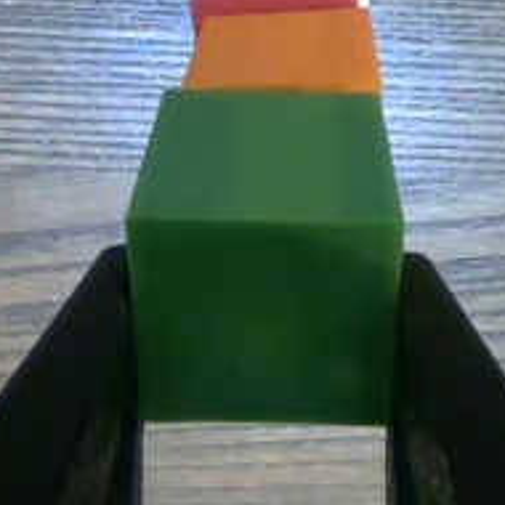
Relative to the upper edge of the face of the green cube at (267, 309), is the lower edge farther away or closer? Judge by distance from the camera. farther away
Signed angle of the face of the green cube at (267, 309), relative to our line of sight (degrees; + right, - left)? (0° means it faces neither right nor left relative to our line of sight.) -4
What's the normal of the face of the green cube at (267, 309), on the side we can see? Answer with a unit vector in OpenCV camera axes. [-0.07, 0.45, -0.89]
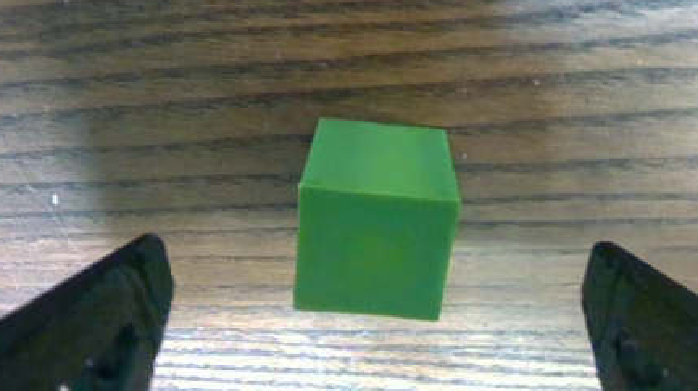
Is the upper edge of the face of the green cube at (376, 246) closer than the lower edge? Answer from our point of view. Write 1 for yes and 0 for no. 1
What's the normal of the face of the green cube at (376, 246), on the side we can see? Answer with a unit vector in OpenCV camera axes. [-0.07, 0.48, -0.88]
